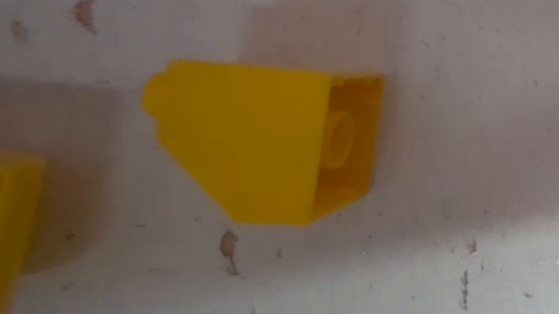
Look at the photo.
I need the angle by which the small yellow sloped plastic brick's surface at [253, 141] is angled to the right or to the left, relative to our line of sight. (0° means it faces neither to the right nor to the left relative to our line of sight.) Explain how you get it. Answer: Normal (right, down, forward): [-0.42, 0.11, -0.90]
Result: 27 degrees to the left
